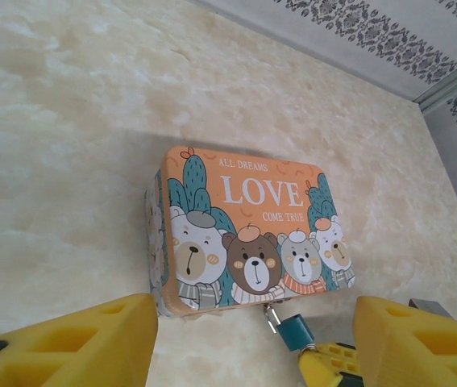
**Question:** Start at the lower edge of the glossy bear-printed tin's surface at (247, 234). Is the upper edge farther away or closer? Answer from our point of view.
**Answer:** farther away

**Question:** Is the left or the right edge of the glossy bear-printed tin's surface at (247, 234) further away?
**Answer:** right

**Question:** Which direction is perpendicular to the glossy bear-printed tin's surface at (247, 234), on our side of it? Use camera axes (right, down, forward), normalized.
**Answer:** (0.45, -0.42, -0.79)

